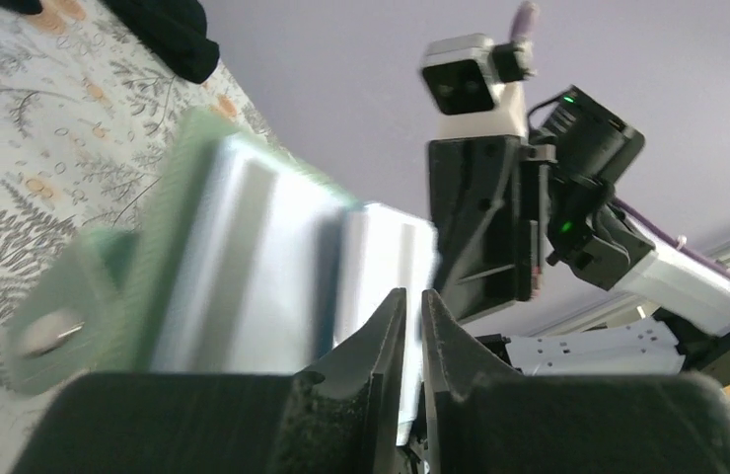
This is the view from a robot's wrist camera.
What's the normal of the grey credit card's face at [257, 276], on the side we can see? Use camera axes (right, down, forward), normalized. [0.79, -0.01, -0.61]
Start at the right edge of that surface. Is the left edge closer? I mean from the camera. yep
